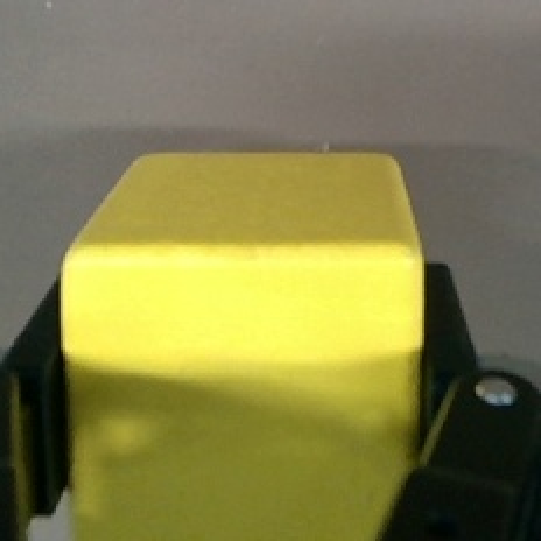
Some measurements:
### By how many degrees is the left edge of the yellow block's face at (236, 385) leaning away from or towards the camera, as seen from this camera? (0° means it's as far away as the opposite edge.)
4 deg away

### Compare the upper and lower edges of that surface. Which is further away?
lower

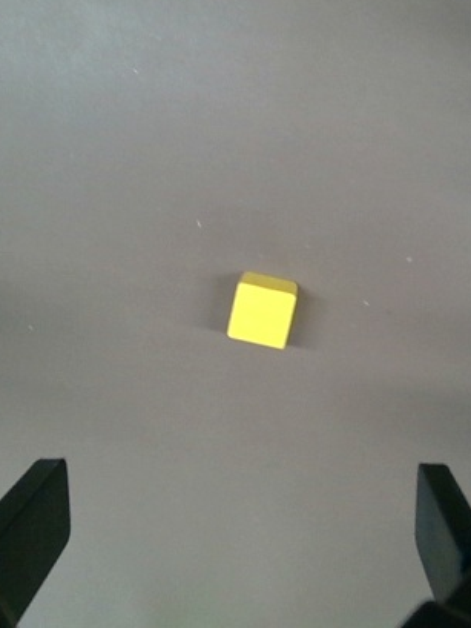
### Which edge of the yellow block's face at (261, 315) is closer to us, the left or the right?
right

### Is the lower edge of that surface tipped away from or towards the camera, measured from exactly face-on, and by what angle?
12 deg away

